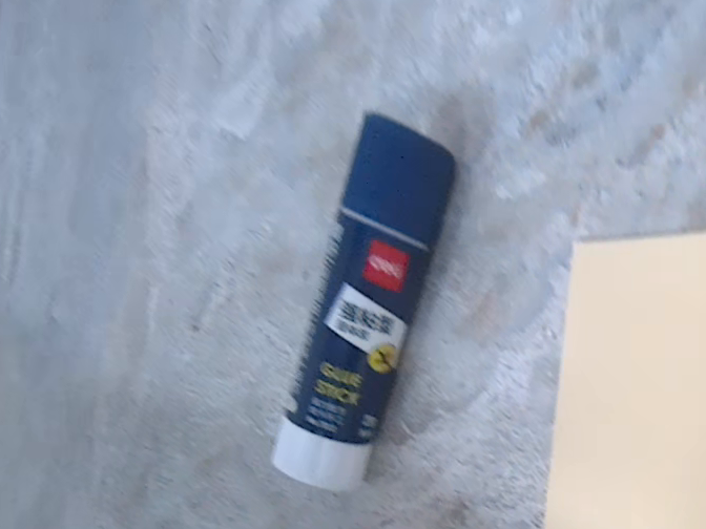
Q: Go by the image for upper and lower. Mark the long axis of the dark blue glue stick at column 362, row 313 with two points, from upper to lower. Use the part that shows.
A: column 410, row 129 and column 317, row 486
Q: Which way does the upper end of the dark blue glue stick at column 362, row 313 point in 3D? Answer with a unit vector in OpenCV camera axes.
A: (0.30, -0.95, -0.06)
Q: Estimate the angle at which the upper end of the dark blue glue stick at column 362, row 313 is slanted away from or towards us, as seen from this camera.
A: 7° towards us
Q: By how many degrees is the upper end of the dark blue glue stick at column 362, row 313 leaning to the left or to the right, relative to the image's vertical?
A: 15° to the right
